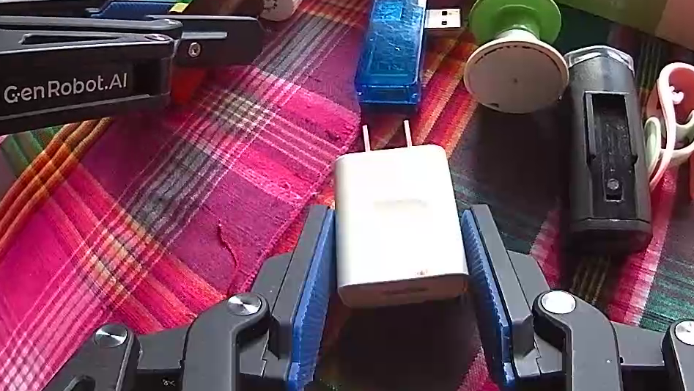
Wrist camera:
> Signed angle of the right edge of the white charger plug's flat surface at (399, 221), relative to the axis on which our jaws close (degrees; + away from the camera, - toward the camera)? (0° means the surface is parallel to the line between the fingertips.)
-4
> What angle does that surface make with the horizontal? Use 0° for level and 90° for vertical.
3°
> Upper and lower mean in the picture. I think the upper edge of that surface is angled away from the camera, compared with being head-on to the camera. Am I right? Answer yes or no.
yes
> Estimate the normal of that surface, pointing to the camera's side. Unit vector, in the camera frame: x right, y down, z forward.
x=-0.14, y=-0.51, z=-0.85
